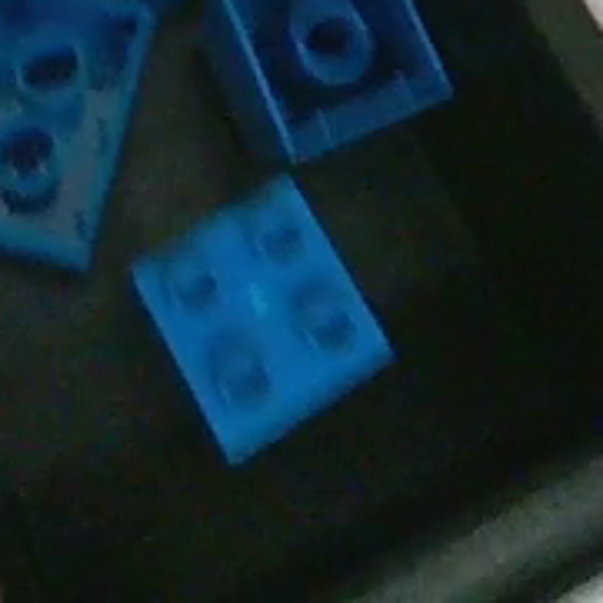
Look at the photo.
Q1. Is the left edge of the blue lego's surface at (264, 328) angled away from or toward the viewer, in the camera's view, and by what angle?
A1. 8 deg toward.

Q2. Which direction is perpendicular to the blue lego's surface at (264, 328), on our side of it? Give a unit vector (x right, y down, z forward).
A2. [0.16, -0.07, -0.98]

